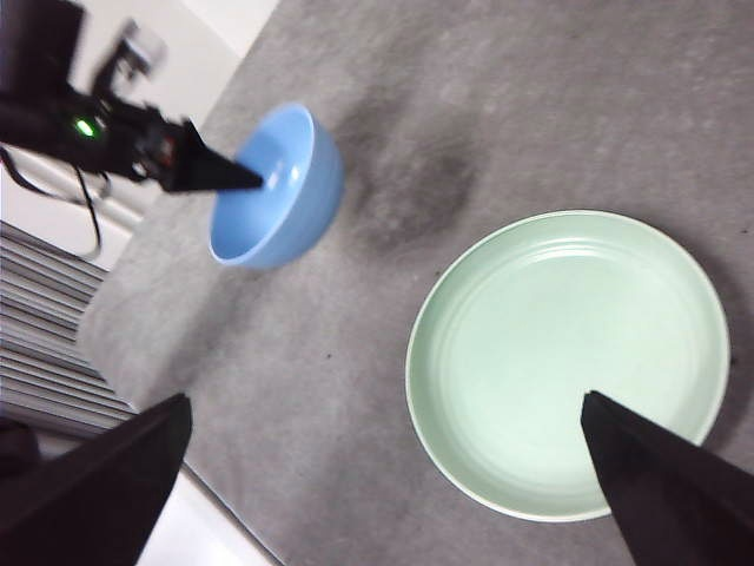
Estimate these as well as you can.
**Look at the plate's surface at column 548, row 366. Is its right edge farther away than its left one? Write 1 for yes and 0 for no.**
0

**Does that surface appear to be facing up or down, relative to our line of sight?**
Up.

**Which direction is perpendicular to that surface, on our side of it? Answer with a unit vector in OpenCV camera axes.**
(-0.53, -0.39, -0.76)

